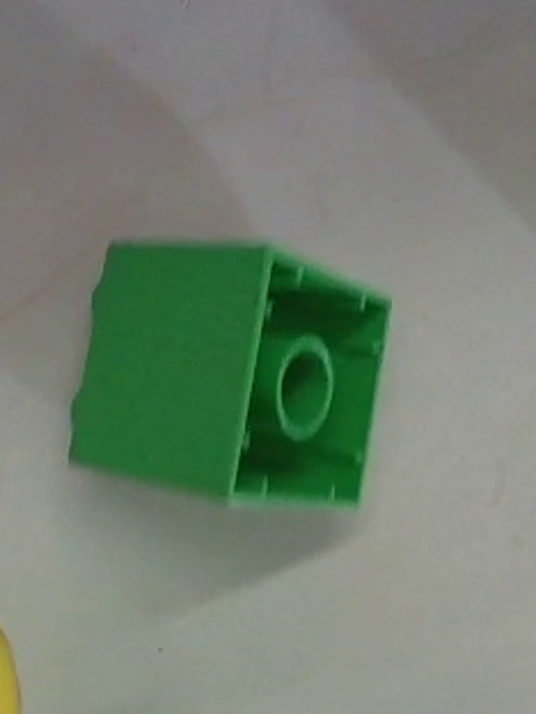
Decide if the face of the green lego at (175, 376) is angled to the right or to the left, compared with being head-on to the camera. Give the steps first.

Normal (right, down, forward): x=-0.61, y=-0.15, z=-0.78
Result: to the left

